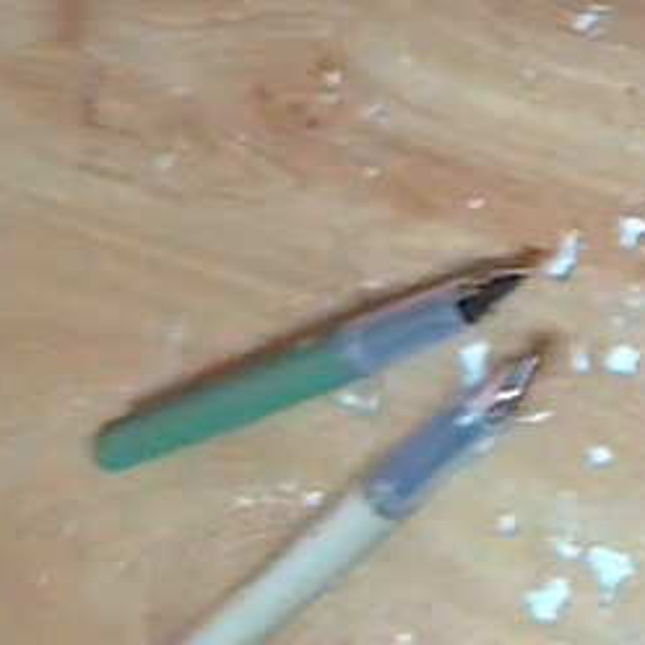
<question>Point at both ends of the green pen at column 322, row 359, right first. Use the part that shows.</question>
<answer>column 527, row 275 and column 93, row 453</answer>
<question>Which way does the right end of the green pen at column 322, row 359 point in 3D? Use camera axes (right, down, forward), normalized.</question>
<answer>(0.63, -0.23, -0.74)</answer>
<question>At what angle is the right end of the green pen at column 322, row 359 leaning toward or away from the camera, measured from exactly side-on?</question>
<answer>49 deg toward</answer>
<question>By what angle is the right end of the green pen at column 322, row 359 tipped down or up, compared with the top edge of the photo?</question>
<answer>22 deg up</answer>
